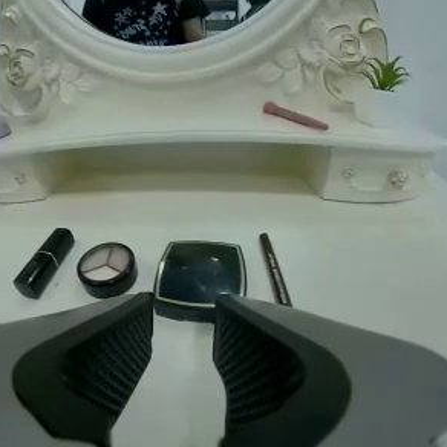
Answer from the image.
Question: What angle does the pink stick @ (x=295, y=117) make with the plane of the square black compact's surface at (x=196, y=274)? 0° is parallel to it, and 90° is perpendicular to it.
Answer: 0°

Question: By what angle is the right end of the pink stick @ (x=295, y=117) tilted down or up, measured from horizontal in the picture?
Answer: Down by 20°

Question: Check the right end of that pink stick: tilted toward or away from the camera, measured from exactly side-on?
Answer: Toward the camera

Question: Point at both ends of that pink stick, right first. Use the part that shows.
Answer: (x=328, y=129) and (x=263, y=106)

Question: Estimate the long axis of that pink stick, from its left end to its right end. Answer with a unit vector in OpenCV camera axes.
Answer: x=0.38, y=0.59, z=-0.71

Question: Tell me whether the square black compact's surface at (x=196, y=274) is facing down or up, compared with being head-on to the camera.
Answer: Up

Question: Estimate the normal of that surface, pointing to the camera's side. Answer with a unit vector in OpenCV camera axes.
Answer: x=0.05, y=-0.78, z=-0.62

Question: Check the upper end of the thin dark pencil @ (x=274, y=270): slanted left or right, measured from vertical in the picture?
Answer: Left

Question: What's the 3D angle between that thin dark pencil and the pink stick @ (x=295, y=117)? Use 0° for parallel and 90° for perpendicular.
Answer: 17°

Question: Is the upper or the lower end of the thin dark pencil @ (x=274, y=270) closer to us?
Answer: The lower end

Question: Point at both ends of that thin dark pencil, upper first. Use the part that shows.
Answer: (x=262, y=233) and (x=285, y=307)

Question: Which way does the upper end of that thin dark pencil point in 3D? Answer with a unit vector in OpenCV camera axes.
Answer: x=-0.09, y=-0.64, z=0.76

